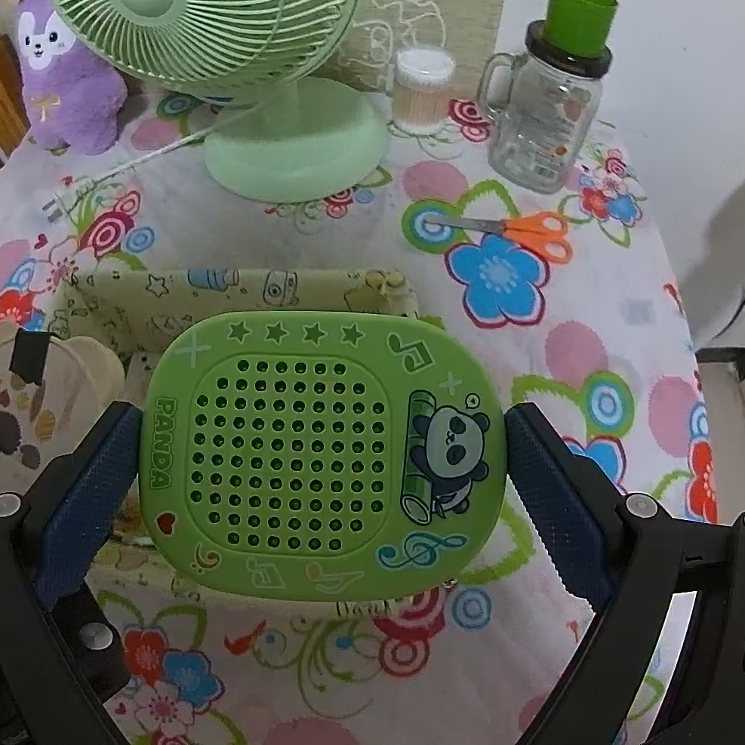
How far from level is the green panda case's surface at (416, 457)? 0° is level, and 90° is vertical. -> 10°
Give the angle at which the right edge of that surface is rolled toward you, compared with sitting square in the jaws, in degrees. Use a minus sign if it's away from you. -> 0
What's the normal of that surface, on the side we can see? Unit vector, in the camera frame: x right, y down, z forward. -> (0.10, -0.21, -0.97)
